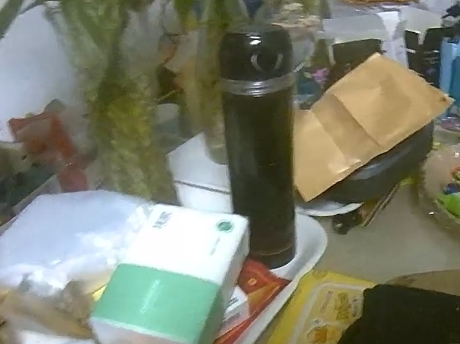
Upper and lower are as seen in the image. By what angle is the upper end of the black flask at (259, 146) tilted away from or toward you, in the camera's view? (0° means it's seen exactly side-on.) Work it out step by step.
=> Ends: upper (248, 26); lower (273, 267)
Axis, lower to upper (right, down, forward): [-0.14, -0.88, -0.46]
Result: toward by 26°
